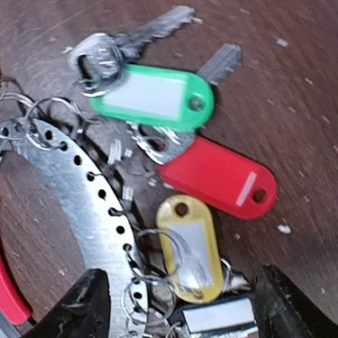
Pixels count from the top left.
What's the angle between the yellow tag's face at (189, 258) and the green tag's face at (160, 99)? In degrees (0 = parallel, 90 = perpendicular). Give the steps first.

Normal (right, down, forward): x=-0.20, y=0.19, z=-0.96
Other normal: x=-0.16, y=0.07, z=-0.98
Result: 7°

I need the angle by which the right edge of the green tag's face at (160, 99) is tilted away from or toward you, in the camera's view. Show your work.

Normal (right, down, forward): x=-0.16, y=0.07, z=-0.98
Result: Toward by 11°

